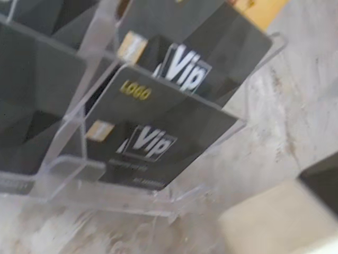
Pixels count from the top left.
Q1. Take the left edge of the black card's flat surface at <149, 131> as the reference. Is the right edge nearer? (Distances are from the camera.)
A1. No.

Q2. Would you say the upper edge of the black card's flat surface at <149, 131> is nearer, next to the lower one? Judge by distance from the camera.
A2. Yes.

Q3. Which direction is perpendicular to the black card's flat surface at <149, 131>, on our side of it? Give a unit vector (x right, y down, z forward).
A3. (0.42, 0.74, -0.53)

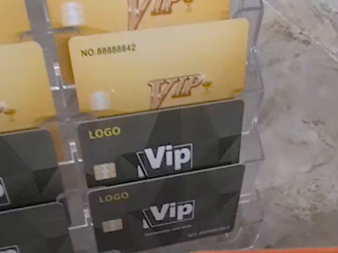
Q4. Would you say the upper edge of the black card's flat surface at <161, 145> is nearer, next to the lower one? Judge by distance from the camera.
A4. Yes.

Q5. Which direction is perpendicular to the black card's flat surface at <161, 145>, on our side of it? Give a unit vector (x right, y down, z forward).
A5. (0.24, 0.49, -0.84)

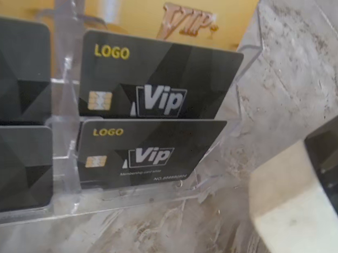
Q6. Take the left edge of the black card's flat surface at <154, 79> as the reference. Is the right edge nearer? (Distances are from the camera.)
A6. No.

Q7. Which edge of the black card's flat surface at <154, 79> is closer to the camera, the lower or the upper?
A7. Upper.

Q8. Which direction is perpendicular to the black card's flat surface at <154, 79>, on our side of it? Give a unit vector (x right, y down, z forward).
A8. (0.42, 0.59, -0.69)

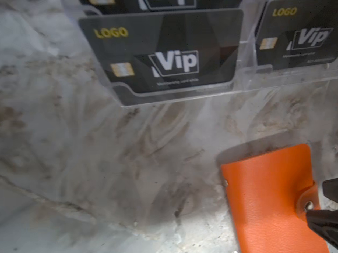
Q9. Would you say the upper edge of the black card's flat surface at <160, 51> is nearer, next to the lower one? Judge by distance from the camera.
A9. Yes.

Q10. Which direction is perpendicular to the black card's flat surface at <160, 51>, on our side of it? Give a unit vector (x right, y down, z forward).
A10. (0.11, 0.78, -0.62)

